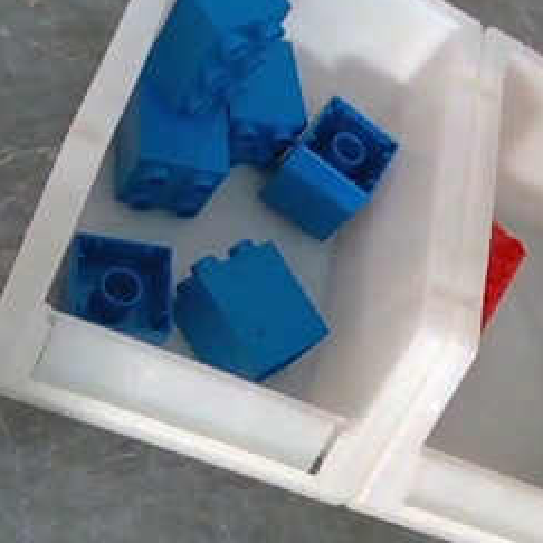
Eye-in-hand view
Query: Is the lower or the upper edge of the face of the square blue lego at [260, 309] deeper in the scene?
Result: the upper edge
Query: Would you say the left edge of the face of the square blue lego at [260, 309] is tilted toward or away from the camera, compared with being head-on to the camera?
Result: toward the camera
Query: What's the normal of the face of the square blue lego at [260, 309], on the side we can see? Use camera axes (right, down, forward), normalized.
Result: [0.39, -0.39, -0.83]
